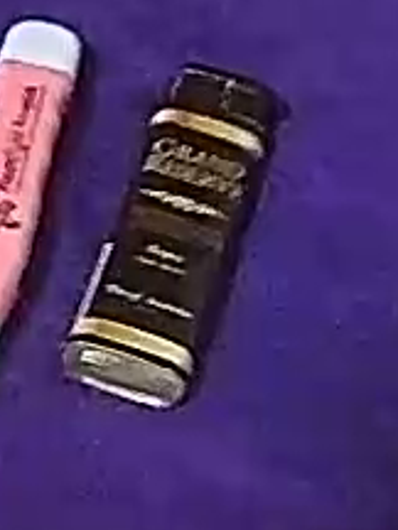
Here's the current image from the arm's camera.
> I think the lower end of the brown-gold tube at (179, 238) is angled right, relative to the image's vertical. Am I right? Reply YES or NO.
NO
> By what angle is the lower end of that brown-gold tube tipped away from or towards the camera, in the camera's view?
39° towards the camera.
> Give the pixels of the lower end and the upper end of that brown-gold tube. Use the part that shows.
(118, 401) and (239, 74)
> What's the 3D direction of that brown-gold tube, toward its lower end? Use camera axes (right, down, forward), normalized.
x=-0.27, y=0.74, z=-0.62
